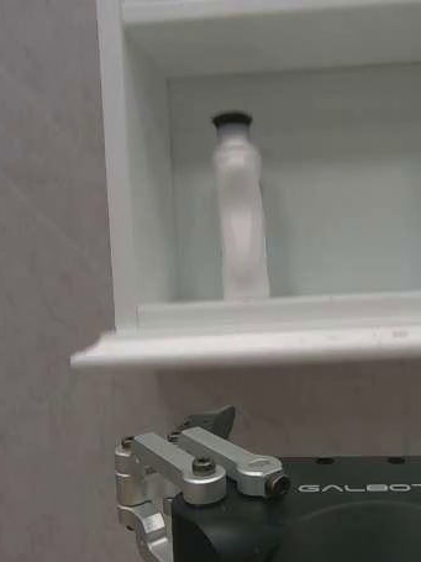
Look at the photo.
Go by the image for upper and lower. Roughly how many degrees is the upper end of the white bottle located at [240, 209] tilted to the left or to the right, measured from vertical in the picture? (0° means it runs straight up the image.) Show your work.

Ends: upper [232, 112]; lower [247, 299]
Result: to the left by 4°

